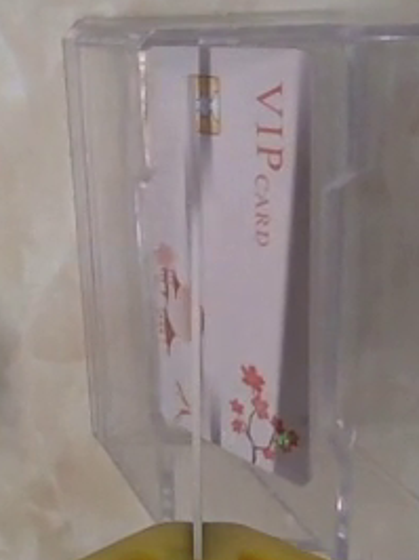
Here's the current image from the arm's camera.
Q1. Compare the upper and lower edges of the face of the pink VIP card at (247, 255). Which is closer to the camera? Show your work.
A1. Normal (right, down, forward): [-0.70, 0.26, -0.67]
Result: Upper

